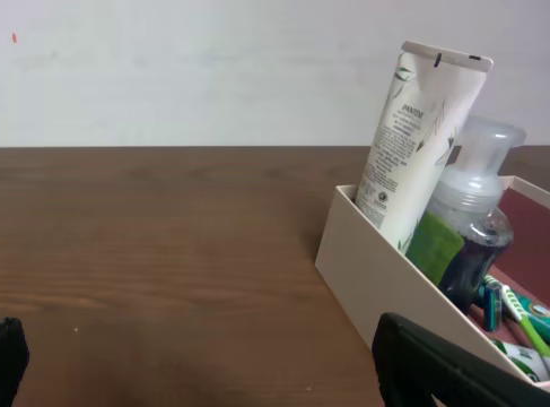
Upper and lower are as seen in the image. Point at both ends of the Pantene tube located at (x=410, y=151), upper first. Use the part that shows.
(x=451, y=46) and (x=375, y=243)
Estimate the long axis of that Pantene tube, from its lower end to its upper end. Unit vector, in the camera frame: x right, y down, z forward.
x=0.20, y=-0.89, z=-0.41
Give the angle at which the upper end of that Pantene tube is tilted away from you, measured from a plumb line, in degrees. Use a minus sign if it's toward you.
7
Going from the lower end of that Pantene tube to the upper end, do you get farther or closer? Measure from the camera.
Closer
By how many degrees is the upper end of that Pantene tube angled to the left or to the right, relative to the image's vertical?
21° right
